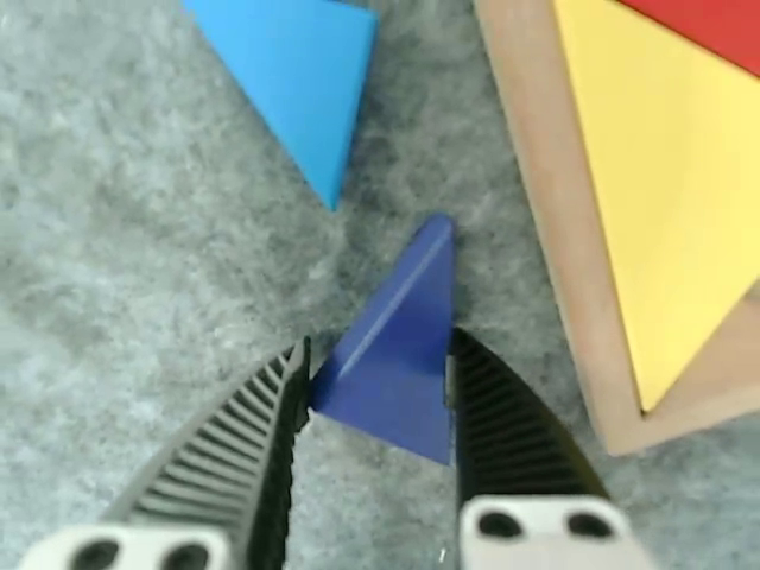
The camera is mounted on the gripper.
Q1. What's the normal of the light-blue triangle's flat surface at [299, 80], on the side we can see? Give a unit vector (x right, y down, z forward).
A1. x=-0.02, y=0.49, z=-0.87

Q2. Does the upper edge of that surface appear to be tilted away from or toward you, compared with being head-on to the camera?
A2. Toward

